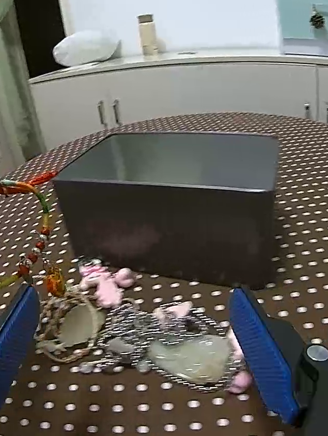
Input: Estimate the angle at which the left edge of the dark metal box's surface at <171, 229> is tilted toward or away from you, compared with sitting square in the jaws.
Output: 24° away from me.
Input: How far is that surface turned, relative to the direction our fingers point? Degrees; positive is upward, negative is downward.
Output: -19
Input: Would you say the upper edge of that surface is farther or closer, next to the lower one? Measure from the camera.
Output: Closer.
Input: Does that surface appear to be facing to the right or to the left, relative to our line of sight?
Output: To the left.
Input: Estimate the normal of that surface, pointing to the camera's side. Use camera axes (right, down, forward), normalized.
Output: x=-0.34, y=0.53, z=-0.78
